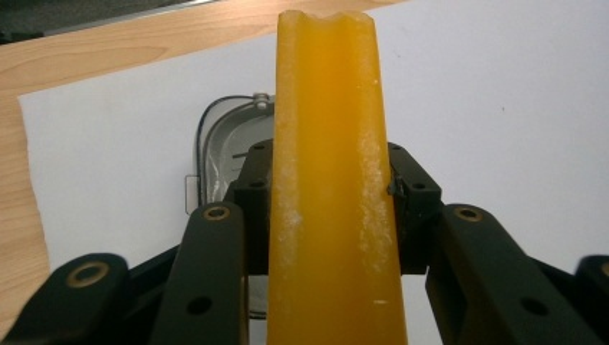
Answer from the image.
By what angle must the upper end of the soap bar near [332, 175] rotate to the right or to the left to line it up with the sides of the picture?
Turn it to the right by 3°.
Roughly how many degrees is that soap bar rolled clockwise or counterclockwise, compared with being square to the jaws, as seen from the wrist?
Counterclockwise by 1°.
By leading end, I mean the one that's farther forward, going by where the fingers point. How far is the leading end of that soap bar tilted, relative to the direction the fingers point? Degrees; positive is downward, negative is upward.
-53
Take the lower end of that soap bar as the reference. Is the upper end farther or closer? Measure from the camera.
Farther.
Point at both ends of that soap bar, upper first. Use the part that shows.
[324, 8] and [339, 344]
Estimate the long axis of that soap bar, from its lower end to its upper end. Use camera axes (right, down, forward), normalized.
[-0.01, -0.94, 0.34]
